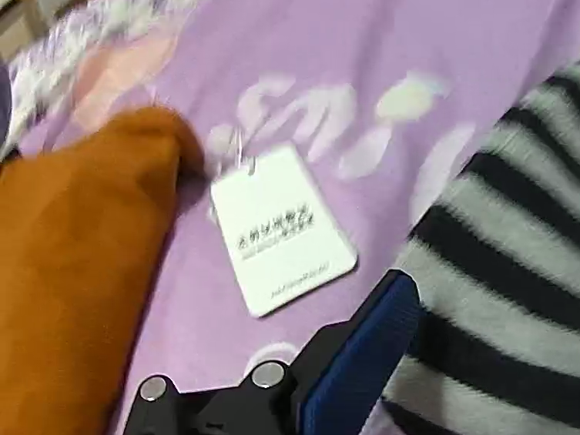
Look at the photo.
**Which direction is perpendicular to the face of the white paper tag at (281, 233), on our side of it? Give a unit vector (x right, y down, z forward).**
[-0.28, -0.67, -0.68]

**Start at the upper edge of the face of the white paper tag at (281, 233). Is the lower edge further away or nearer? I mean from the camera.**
Nearer

